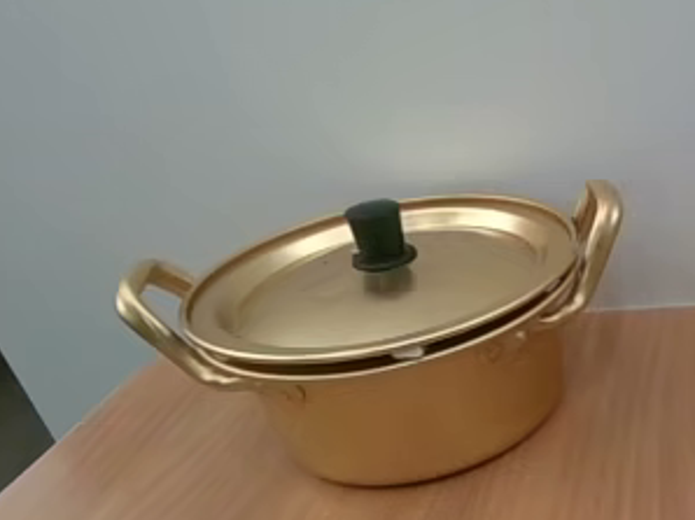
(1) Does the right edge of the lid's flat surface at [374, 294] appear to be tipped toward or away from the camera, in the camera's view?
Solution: toward
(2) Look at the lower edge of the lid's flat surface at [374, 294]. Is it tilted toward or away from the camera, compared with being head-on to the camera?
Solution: toward
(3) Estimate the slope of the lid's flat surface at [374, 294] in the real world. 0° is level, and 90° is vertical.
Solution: 1 degree
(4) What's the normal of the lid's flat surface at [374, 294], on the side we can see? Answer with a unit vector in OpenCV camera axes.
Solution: [-0.25, -0.91, -0.33]
